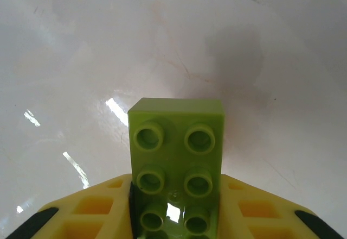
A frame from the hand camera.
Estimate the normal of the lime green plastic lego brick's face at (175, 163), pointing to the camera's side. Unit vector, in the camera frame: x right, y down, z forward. x=-0.09, y=0.28, z=-0.96
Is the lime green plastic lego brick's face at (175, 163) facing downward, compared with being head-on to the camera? yes
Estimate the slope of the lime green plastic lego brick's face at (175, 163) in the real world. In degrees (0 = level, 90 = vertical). 9°
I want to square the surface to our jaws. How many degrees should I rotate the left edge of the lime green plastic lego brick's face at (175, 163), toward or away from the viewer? turn it toward the viewer by 5°
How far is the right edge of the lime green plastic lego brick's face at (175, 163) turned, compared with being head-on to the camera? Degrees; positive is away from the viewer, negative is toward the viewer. -6
